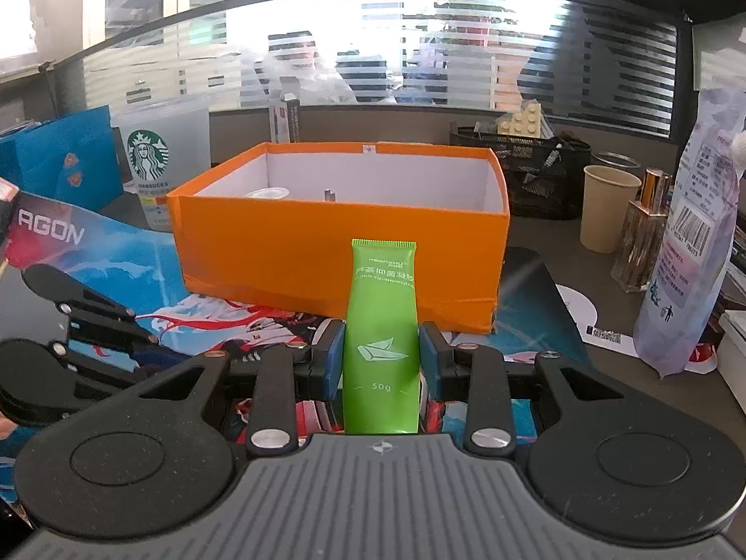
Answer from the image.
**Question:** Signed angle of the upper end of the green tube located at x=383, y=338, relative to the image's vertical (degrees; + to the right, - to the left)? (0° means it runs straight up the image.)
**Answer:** 4

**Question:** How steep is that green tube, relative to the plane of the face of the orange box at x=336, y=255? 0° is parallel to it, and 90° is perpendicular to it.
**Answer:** 74 deg

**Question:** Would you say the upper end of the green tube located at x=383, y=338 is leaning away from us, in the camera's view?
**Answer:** yes

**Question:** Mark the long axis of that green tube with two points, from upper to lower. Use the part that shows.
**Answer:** x=389, y=239 and x=376, y=435

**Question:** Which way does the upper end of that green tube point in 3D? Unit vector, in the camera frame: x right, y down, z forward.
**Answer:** x=0.07, y=-0.73, z=0.68

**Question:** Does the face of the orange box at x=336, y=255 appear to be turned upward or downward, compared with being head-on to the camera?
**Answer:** downward

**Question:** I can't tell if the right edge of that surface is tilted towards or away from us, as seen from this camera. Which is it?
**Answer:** towards us

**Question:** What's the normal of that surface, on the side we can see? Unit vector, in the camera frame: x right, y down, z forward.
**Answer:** x=-0.22, y=0.54, z=-0.81

